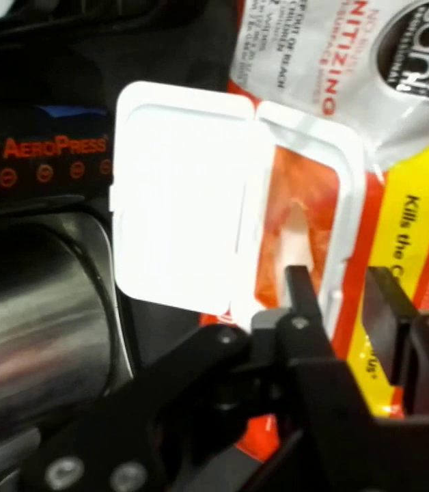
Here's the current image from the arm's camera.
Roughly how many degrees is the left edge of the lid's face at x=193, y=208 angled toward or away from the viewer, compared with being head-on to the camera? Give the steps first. Normal (right, down, forward): x=0.12, y=0.41, z=-0.91
Result: toward the viewer by 5°
